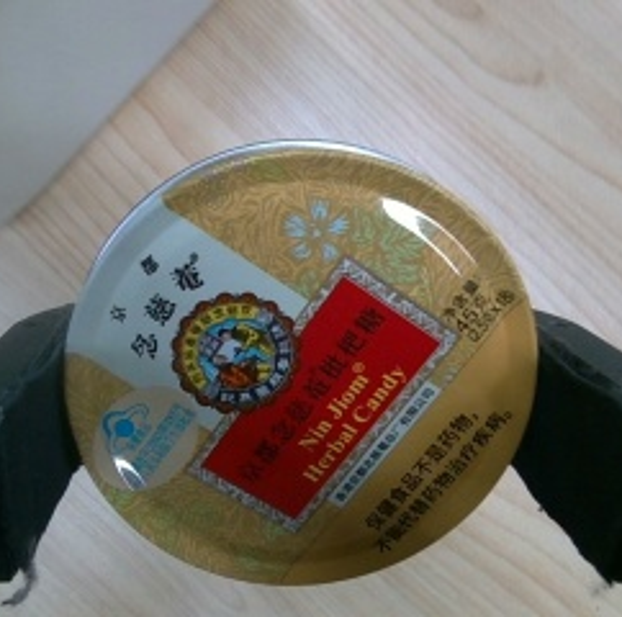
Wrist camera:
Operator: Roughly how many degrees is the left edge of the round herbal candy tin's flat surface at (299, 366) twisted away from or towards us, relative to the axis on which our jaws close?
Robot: 0°
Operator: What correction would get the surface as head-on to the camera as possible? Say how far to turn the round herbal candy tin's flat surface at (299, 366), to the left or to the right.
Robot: turn it to the left by 6°
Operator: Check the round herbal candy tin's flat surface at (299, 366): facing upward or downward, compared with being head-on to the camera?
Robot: downward
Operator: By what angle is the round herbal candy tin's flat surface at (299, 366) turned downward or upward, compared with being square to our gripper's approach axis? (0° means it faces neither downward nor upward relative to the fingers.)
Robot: upward by 2°
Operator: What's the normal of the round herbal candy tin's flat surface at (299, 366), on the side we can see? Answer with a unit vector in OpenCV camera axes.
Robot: [0.12, 0.27, -0.95]
